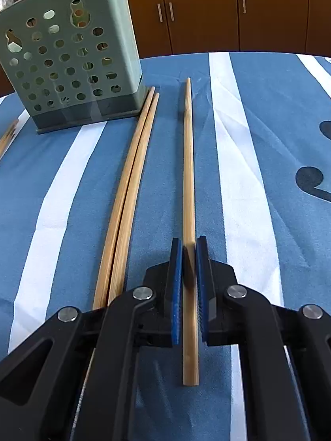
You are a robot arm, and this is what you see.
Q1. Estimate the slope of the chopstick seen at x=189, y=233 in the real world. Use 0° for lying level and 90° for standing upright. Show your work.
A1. Ends: lower x=190, y=385; upper x=187, y=77
Axis, upper to lower (right, down, forward): [-0.05, 0.85, -0.52]
Up: [-0.18, -0.52, -0.84]
Result: 0 degrees.

